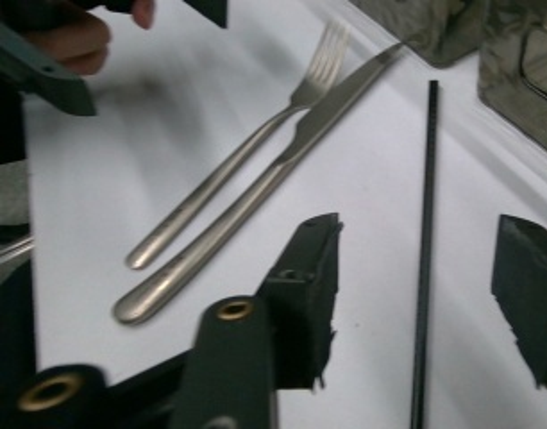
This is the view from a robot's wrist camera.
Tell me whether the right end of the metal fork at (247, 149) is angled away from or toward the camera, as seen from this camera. Away
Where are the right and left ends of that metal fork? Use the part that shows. (356, 41) and (130, 266)
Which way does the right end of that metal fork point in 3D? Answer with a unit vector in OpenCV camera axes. (0.63, -0.74, 0.24)
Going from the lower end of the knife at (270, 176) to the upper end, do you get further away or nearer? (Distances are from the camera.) Further away
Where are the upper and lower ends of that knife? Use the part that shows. (397, 39) and (130, 328)
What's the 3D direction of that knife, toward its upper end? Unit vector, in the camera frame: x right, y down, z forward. (0.63, -0.74, 0.23)
